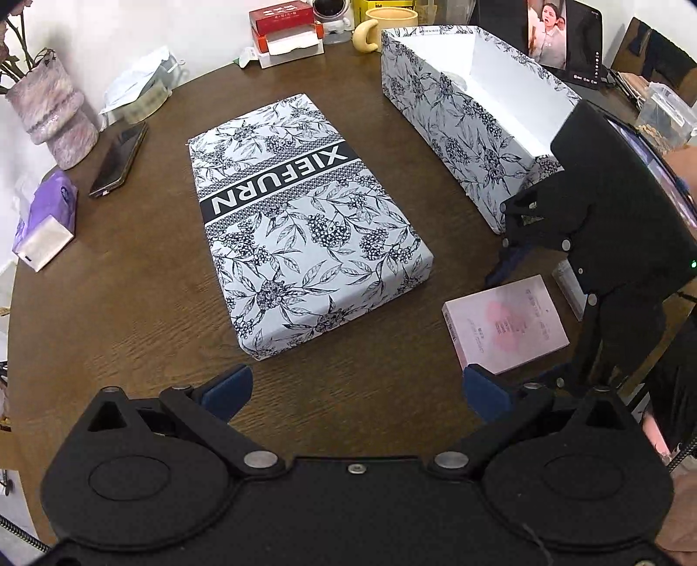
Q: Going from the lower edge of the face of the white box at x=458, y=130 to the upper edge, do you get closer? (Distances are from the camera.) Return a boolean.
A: True
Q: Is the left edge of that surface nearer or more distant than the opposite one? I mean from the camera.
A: More distant.
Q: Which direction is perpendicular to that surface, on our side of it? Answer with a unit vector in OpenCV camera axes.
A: (-0.94, 0.34, -0.10)
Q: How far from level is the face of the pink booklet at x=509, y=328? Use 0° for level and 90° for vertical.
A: 5 degrees.
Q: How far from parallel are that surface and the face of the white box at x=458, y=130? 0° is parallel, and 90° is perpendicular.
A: 84 degrees.
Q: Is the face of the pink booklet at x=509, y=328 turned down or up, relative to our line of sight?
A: Up.
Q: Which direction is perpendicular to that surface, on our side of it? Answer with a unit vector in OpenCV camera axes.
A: (-0.16, -0.40, -0.90)
